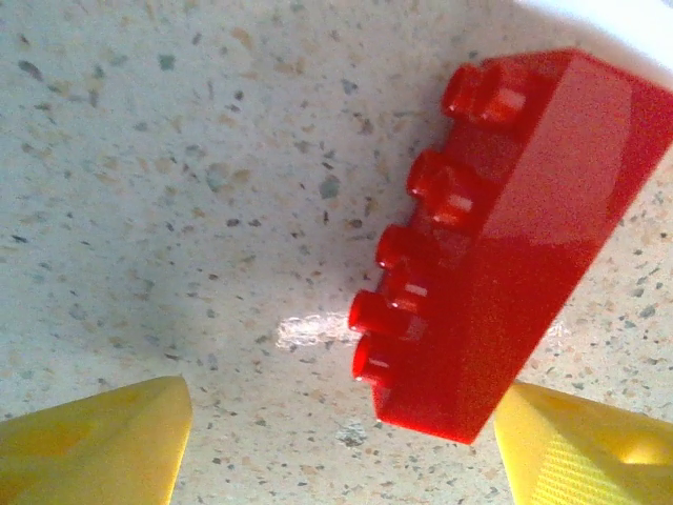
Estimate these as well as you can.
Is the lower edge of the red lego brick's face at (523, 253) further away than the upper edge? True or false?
True.
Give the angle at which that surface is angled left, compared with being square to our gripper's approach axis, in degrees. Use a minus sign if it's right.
2
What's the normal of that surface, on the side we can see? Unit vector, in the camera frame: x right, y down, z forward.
[-0.05, 0.39, -0.92]
